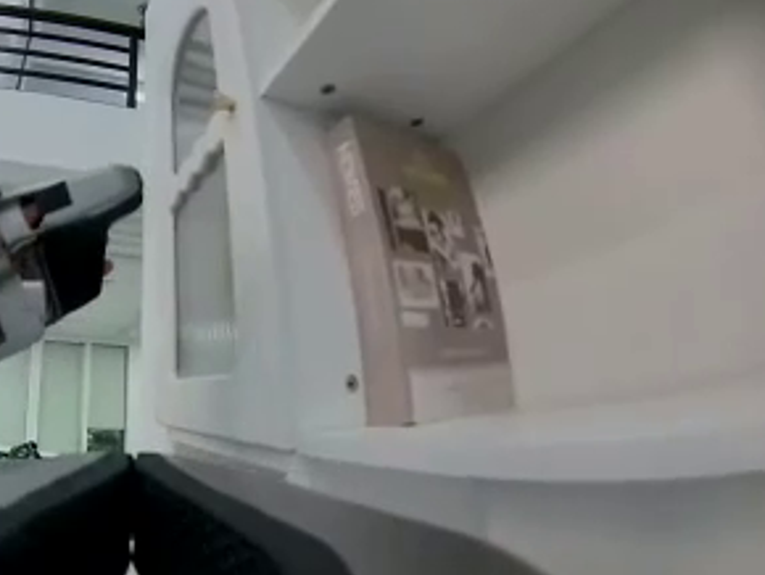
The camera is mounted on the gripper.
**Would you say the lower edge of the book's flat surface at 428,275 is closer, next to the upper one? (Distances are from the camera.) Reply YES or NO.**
YES

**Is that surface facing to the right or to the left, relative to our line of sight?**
Right

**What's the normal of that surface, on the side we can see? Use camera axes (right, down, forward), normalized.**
x=0.71, y=-0.27, z=-0.65

